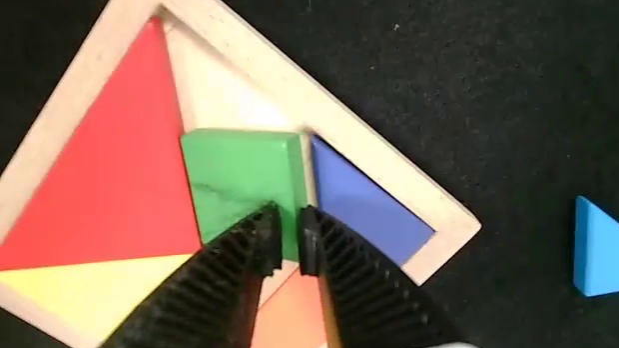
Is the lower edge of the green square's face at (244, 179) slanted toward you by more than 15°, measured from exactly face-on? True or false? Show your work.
Normal (right, down, forward): [-0.21, 0.43, -0.88]
Result: False.
